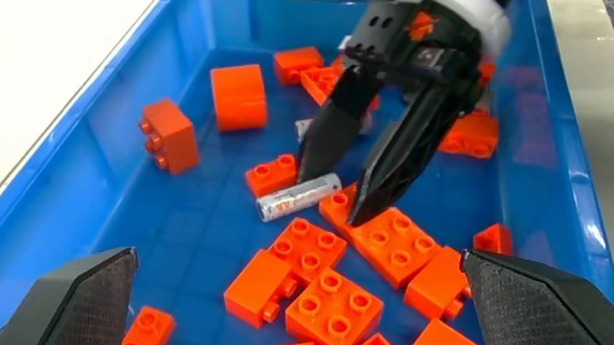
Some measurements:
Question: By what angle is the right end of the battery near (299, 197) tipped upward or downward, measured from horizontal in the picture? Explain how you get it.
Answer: Ends: right (339, 181); left (259, 213)
Result: up by 22 degrees

